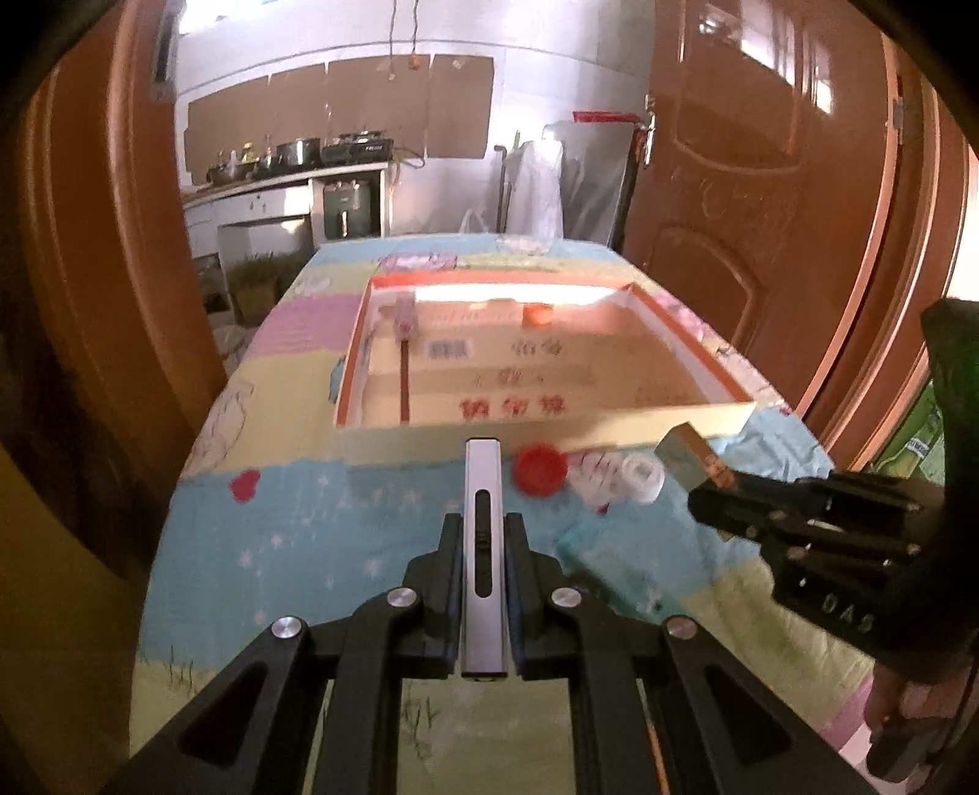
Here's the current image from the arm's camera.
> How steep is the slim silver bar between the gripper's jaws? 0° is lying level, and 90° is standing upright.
3°.
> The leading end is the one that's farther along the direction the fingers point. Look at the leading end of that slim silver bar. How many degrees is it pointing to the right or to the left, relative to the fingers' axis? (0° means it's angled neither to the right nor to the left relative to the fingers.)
1° to the left.
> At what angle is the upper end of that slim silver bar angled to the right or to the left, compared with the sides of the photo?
1° to the left.
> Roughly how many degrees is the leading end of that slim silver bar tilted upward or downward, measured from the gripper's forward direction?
26° upward.
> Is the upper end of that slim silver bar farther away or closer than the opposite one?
Farther away.
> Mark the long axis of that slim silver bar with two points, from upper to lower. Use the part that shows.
[481, 439] and [486, 678]
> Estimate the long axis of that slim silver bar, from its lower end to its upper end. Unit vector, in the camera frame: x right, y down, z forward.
[-0.03, -0.59, 0.80]
